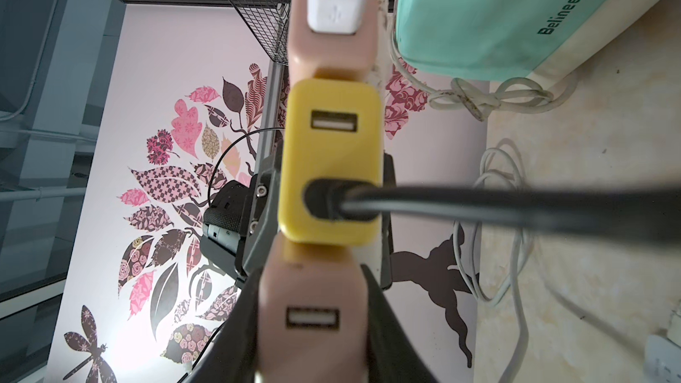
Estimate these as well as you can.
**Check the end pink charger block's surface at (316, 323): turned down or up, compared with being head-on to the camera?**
Down

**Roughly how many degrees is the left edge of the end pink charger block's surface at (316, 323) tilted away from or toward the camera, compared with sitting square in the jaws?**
0°

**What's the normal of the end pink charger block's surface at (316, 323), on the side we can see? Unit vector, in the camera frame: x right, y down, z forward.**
x=0.12, y=0.14, z=-0.98

